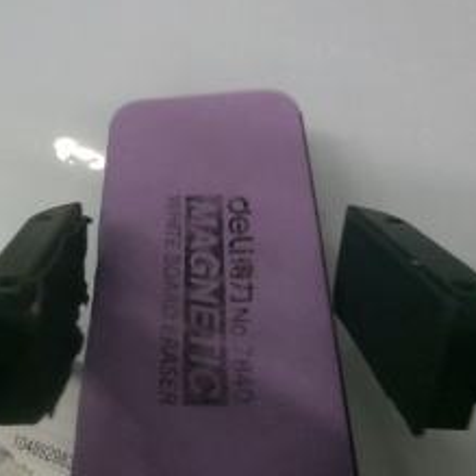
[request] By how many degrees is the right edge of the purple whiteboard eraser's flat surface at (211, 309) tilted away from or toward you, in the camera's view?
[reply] Toward by 3 degrees
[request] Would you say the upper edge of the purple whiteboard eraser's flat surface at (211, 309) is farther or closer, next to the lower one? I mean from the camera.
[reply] Farther
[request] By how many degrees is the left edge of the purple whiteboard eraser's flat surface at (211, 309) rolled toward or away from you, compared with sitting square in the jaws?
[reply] Away by 9 degrees
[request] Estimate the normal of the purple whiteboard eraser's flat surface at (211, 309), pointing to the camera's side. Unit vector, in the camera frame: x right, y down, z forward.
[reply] x=0.00, y=-0.36, z=-0.93
